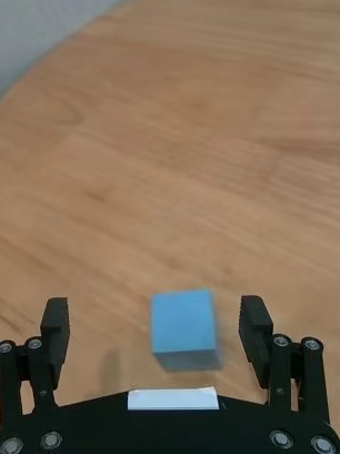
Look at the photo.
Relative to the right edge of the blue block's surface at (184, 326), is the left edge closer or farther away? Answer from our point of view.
farther away
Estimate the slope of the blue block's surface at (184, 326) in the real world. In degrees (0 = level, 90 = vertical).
0°
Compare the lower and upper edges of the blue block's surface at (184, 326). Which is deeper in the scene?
upper
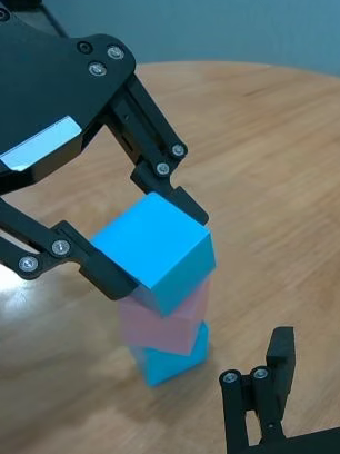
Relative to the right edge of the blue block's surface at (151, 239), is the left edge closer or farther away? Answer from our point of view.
farther away
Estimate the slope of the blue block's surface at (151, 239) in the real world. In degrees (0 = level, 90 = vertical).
17°
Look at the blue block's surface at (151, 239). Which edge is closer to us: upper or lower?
lower
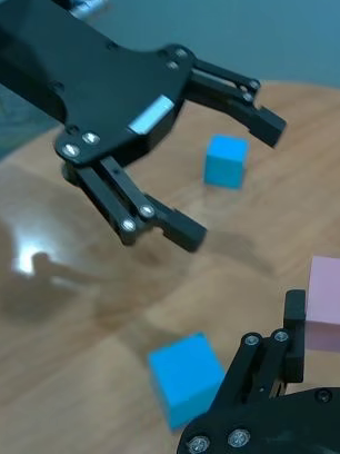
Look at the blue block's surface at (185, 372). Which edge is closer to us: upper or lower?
lower
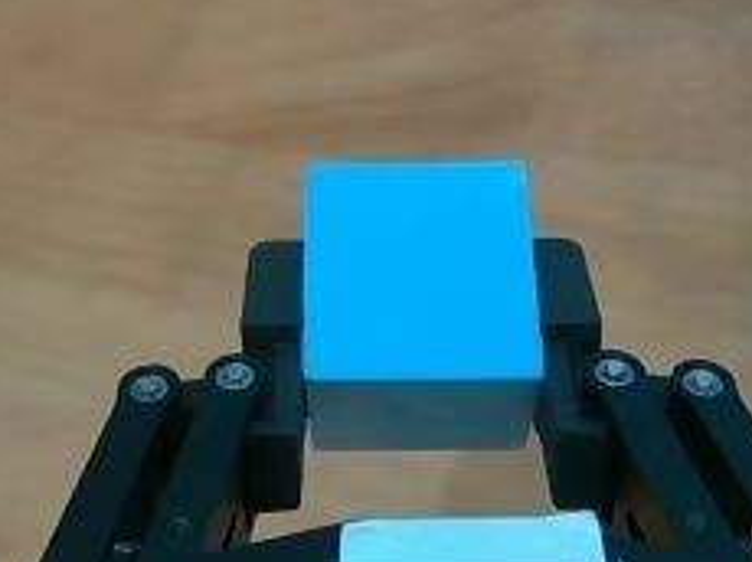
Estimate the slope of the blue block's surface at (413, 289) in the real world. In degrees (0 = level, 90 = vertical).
15°
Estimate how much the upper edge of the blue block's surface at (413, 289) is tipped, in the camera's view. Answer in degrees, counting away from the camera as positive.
24
